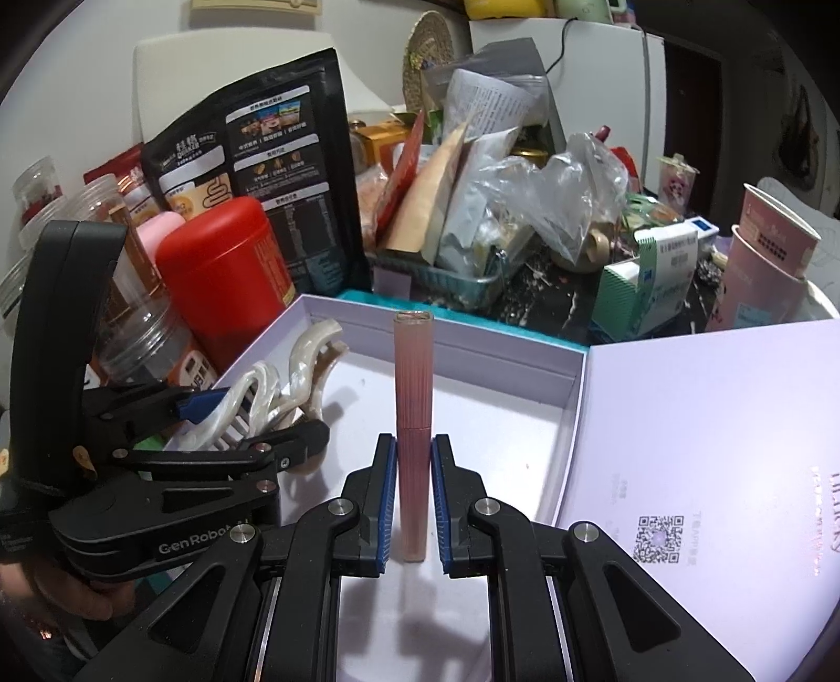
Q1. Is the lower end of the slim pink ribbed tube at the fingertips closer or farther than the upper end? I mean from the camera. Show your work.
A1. Ends: lower (x=416, y=563); upper (x=412, y=311)
Axis, upper to lower (right, down, forward): [0.01, 0.95, 0.31]
Result: farther

